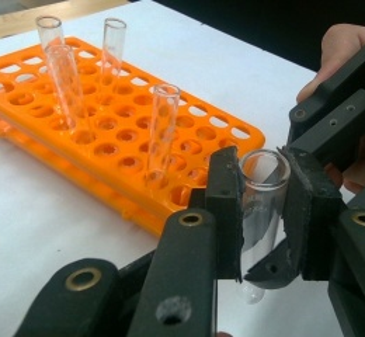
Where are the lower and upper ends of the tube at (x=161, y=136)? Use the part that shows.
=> (x=154, y=186) and (x=168, y=84)
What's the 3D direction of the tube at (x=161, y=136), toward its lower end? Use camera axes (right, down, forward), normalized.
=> [-0.15, 0.72, 0.68]
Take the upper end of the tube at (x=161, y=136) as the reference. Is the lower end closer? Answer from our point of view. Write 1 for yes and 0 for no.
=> 0
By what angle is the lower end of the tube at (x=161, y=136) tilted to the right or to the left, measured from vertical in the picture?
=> 8° left
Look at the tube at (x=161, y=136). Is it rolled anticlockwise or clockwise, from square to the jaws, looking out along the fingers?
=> clockwise
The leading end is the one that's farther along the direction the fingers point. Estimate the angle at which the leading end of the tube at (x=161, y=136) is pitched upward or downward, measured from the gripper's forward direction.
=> 66° down
